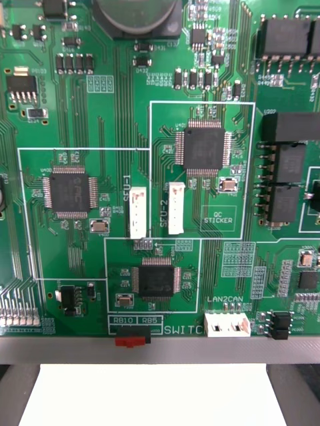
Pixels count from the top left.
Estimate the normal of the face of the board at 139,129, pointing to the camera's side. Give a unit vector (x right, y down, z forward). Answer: x=0.03, y=0.29, z=-0.96
